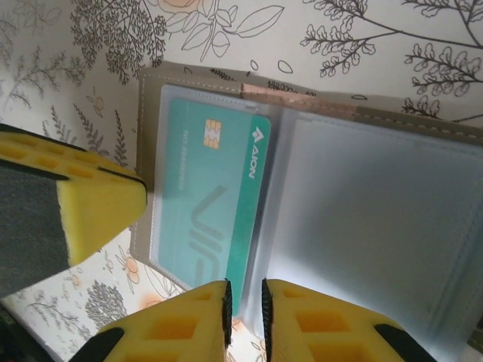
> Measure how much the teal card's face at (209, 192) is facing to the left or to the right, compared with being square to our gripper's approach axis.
to the left by 36°
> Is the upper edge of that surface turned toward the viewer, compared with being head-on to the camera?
yes
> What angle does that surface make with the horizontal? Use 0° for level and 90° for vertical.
2°
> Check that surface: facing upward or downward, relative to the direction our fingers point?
upward
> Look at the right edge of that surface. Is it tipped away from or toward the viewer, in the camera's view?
toward the viewer
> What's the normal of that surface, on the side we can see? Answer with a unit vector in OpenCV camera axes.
x=-0.58, y=0.16, z=-0.80
